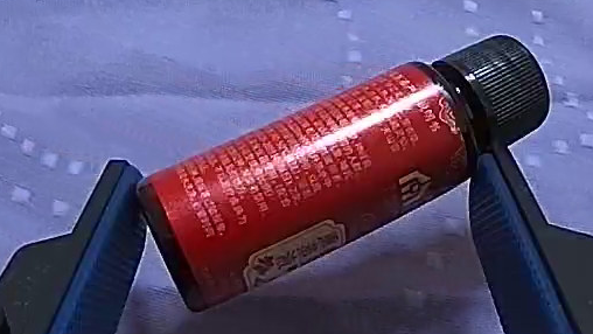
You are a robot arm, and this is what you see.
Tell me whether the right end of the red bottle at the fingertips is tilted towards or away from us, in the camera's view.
Away from us
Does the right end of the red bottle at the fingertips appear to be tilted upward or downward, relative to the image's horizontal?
Upward
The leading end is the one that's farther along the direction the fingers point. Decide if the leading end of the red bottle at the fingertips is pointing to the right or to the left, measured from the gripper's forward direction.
To the right
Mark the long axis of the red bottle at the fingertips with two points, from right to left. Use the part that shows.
(537, 63) and (163, 258)
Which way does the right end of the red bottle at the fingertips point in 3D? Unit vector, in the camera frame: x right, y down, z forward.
(0.87, -0.44, 0.22)
